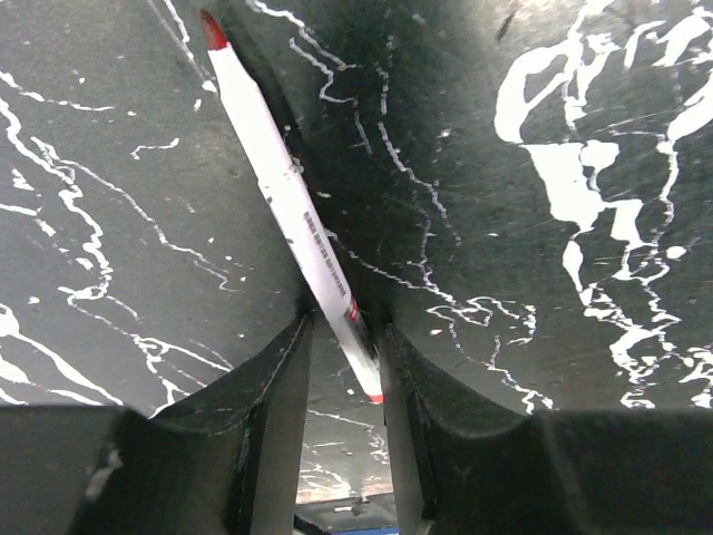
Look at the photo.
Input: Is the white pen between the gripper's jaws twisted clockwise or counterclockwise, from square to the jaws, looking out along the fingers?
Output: Counterclockwise
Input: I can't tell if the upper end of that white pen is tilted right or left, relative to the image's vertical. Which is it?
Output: Left
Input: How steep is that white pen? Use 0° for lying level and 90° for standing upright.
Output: 2 degrees
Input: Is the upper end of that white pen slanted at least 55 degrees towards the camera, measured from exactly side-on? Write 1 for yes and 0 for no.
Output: 0
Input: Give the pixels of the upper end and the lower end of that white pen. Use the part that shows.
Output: column 200, row 10 and column 383, row 401
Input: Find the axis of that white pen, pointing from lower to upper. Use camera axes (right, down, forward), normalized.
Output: (-0.28, -0.72, -0.64)
